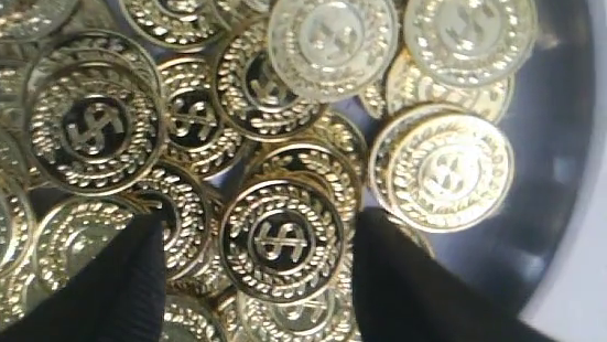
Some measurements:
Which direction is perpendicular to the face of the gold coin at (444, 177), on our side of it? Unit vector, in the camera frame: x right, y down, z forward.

(0.14, 0.31, -0.94)

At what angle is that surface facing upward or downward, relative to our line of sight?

19 degrees down

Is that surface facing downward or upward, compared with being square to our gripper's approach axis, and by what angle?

10 degrees up

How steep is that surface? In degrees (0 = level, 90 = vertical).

1 degree

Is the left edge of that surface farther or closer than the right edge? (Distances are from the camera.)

closer

